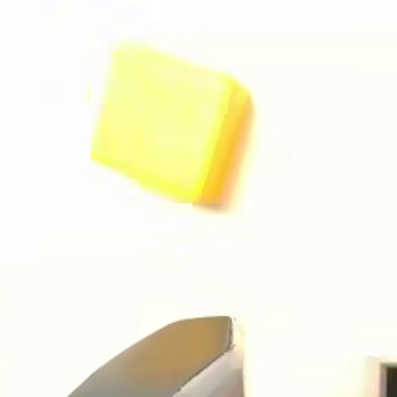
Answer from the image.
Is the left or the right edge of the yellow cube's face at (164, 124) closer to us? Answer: the right edge
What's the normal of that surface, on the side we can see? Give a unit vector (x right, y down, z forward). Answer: (-0.25, 0.00, -0.97)
